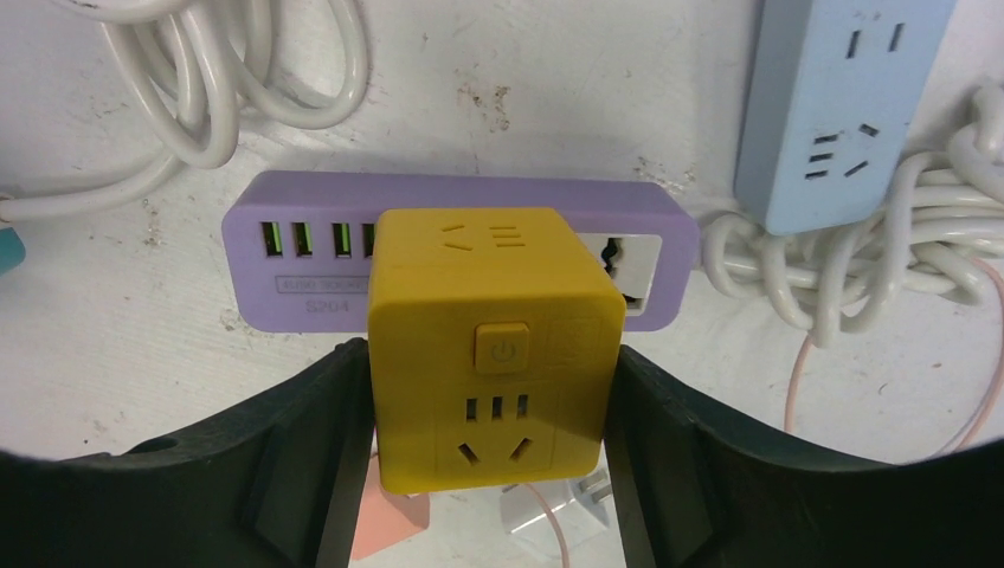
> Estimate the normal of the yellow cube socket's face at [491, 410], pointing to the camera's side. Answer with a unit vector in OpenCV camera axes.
[0.16, 0.46, -0.87]
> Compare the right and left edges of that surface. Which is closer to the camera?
left
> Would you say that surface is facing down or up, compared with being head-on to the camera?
down
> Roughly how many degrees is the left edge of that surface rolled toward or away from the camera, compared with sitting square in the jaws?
9 degrees toward
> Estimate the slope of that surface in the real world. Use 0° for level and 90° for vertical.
4 degrees
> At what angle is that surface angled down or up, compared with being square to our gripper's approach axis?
22 degrees up
